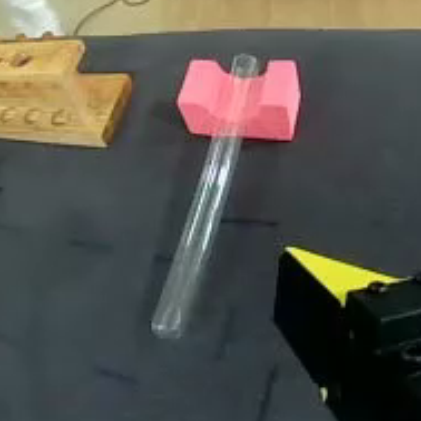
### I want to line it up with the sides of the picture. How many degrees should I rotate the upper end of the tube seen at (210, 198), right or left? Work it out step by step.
Ends: upper (249, 55); lower (163, 338)
Result: Turn it 17 degrees left.

